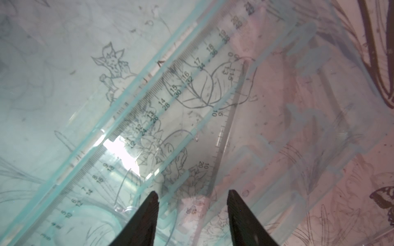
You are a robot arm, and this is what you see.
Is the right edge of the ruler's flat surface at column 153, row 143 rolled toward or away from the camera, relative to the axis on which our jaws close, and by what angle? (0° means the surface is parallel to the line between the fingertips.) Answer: Away by 7°.
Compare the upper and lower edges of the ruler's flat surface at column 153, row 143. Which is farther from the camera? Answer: Lower.
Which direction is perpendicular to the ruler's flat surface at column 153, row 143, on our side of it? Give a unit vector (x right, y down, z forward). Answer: [0.15, 0.20, -0.97]
